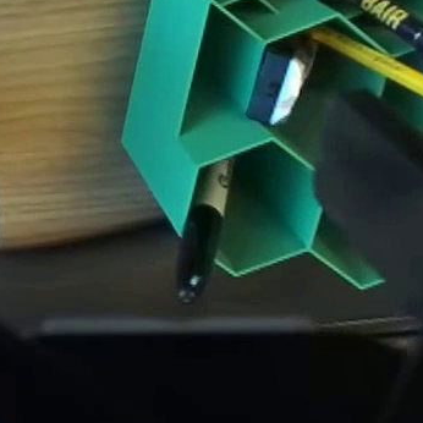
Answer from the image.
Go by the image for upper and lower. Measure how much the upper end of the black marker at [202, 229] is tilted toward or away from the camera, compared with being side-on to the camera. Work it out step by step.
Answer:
Ends: upper [219, 156]; lower [186, 303]
Axis, lower to upper (right, down, forward): [0.16, -0.68, 0.71]
Result: away from the camera by 44°
